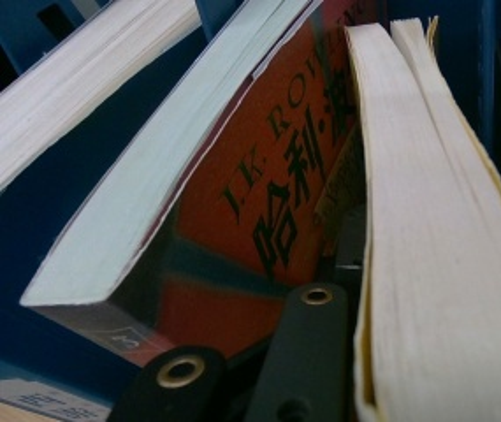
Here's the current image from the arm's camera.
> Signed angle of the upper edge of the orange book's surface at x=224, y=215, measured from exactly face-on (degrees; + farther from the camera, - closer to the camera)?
-3
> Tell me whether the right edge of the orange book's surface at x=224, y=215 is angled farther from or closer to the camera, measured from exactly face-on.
farther
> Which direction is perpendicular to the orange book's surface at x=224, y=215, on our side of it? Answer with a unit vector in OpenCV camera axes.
(0.84, 0.03, -0.55)
